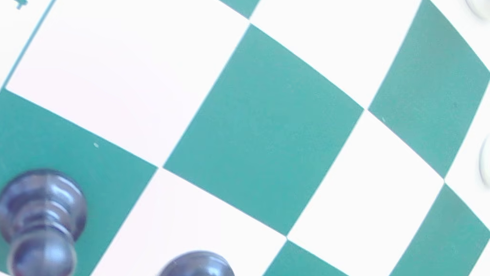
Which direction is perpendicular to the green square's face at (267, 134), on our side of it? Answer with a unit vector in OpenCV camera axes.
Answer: x=0.34, y=0.27, z=-0.90
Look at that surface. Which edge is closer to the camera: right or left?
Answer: left
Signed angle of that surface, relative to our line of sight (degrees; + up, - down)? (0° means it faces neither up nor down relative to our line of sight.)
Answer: -17
